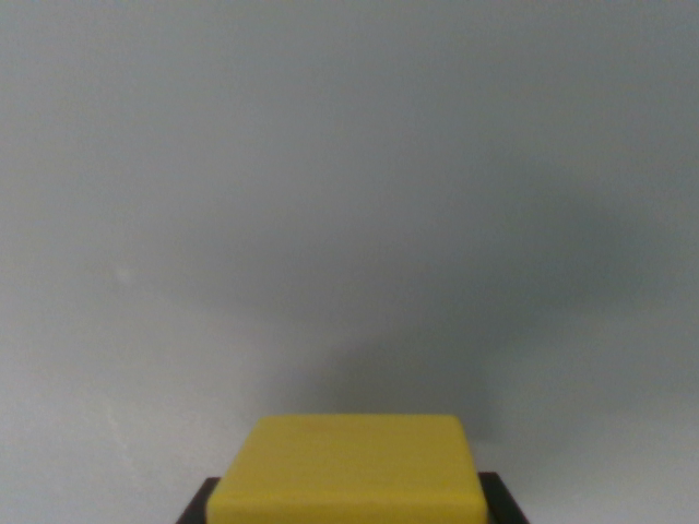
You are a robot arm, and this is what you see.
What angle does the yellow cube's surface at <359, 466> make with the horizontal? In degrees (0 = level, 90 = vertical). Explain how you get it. Normal (right, down, forward): x=-0.03, y=-0.99, z=-0.17
Up: x=-0.10, y=0.12, z=-0.99
Result: 87°
